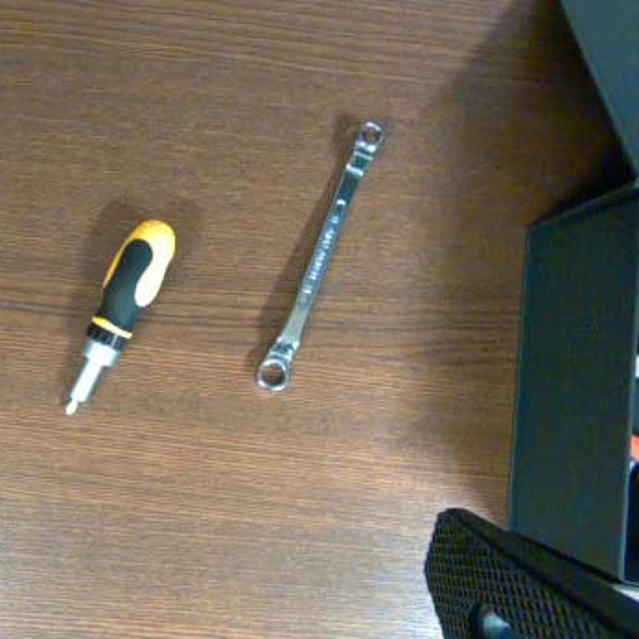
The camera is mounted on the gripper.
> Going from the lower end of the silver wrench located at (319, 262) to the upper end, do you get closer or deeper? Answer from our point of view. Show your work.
Ends: upper (373, 122); lower (269, 390)
Axis, lower to upper (right, down, forward): x=0.34, y=-0.92, z=0.20
Result: Deeper
